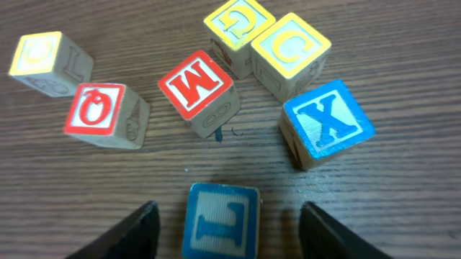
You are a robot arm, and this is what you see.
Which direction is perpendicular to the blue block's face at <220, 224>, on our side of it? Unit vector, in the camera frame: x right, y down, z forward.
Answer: x=-0.12, y=-0.31, z=-0.94
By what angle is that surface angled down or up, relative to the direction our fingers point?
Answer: 43 degrees up
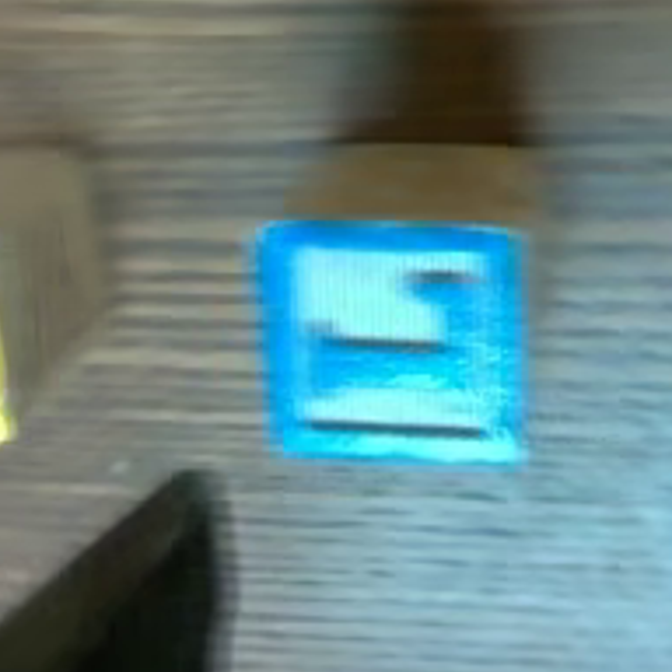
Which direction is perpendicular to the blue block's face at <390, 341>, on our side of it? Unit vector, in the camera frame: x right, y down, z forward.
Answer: x=-0.23, y=0.40, z=-0.89
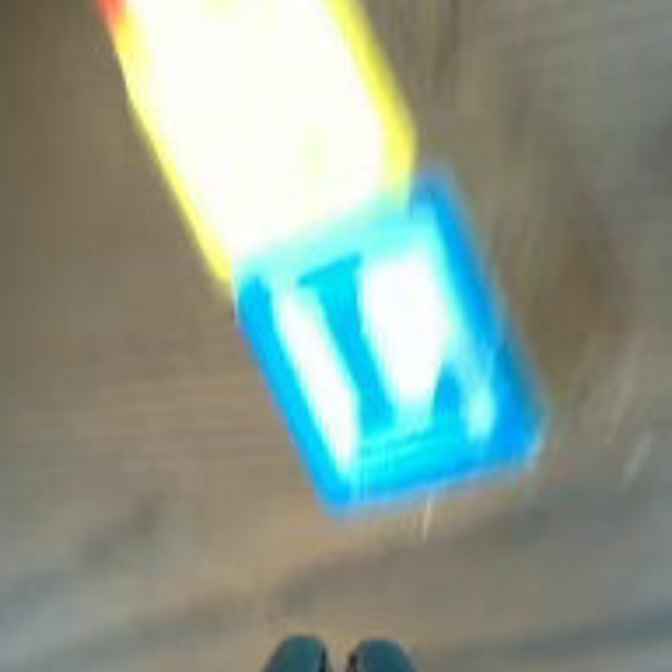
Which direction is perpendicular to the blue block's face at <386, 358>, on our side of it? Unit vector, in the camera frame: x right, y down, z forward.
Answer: x=-0.43, y=0.35, z=-0.83
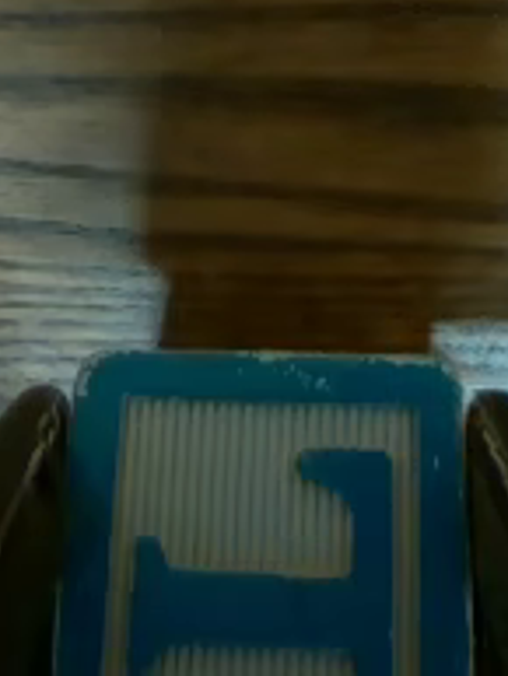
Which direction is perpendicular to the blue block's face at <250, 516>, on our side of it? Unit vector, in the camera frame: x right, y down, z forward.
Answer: x=-0.03, y=-0.18, z=-0.98
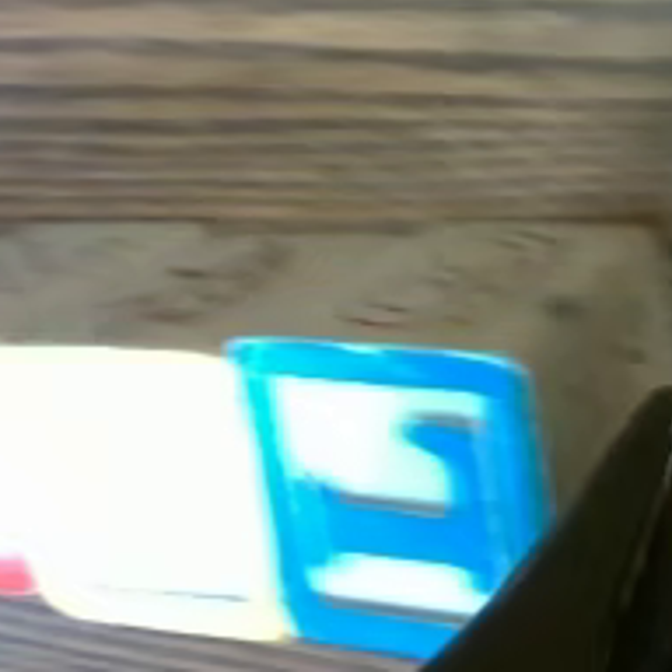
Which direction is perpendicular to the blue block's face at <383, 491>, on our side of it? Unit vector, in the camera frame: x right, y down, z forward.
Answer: x=-0.56, y=0.39, z=-0.73
